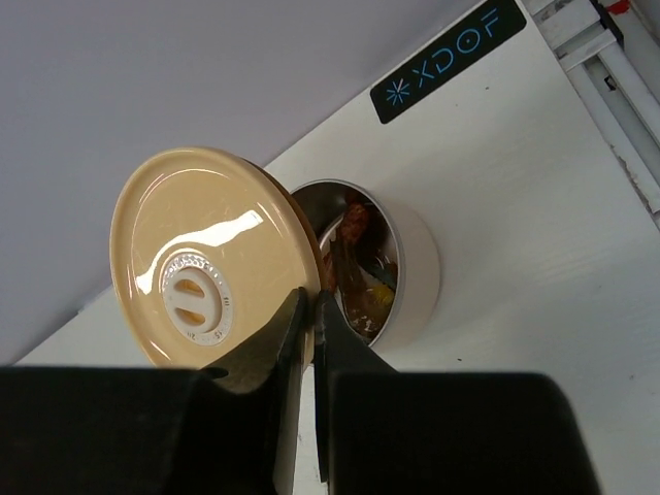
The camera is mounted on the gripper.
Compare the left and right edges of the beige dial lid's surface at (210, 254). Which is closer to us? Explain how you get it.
Normal (right, down, forward): [-0.45, 0.18, -0.88]
Result: the right edge
